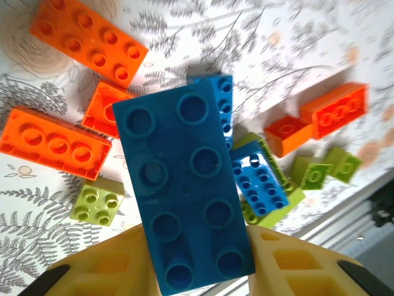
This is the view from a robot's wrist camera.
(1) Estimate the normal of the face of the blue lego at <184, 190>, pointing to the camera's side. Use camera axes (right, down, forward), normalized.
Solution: [0.05, 0.09, -0.99]
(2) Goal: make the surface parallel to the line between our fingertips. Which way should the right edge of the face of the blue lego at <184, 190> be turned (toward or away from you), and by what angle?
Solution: Turn it 4° toward me
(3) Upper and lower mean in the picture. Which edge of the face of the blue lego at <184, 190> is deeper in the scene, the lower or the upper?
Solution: The lower edge
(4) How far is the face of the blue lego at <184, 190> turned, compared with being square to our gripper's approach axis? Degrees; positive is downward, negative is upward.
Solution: -21
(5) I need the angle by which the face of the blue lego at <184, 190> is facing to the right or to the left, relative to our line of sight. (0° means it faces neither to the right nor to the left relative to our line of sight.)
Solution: 0°
